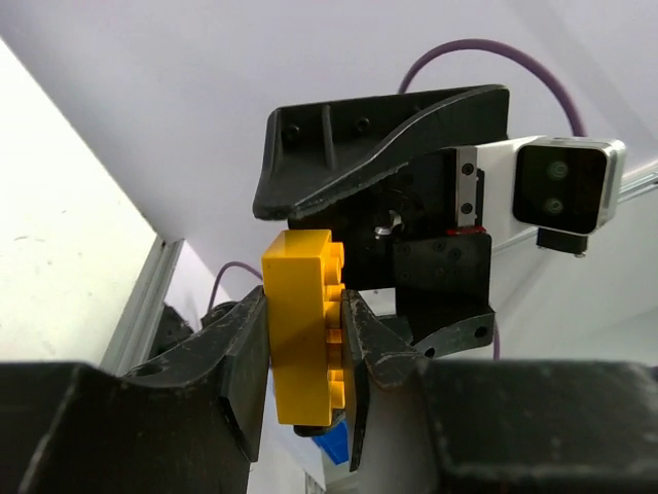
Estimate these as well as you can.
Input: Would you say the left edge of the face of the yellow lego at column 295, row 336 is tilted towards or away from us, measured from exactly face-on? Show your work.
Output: Normal (right, down, forward): x=-0.09, y=0.29, z=-0.95
Result: away
